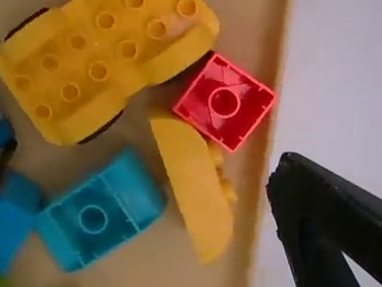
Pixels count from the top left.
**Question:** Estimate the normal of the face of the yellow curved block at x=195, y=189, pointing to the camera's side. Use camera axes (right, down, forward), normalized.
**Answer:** [0.09, 0.27, -0.96]

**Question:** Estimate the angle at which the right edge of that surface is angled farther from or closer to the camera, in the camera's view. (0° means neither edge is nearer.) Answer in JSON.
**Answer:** {"direction": "farther", "degrees": 6}

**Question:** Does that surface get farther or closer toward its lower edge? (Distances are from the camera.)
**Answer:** Farther.

